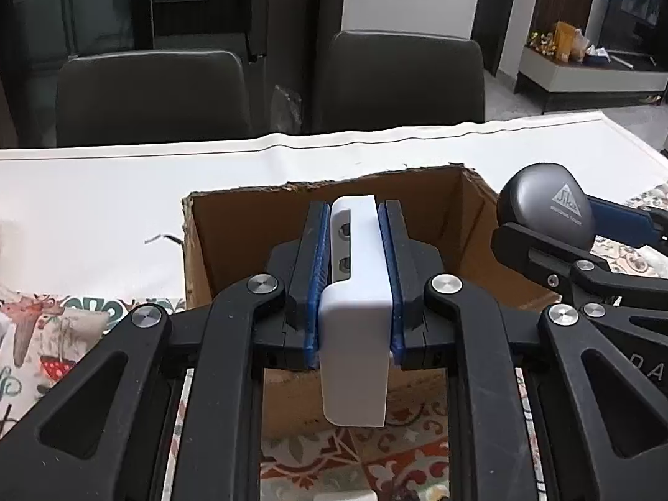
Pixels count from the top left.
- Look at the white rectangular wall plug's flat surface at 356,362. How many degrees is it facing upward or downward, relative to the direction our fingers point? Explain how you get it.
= Normal (right, down, forward): x=-0.03, y=0.61, z=-0.80
Fingers: x=0.03, y=-0.58, z=0.81
Result: 2 deg downward.
